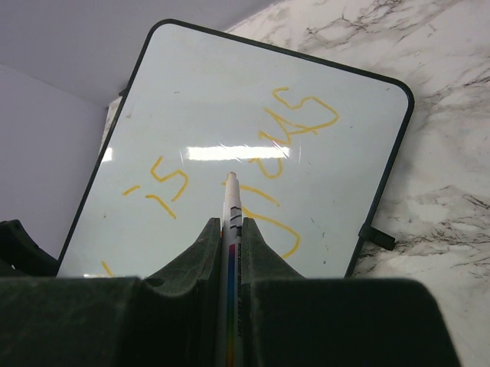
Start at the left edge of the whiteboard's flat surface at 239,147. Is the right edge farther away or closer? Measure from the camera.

Closer.

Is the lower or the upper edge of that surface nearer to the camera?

Lower.

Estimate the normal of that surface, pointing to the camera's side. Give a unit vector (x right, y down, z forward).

[-0.22, -0.13, -0.97]

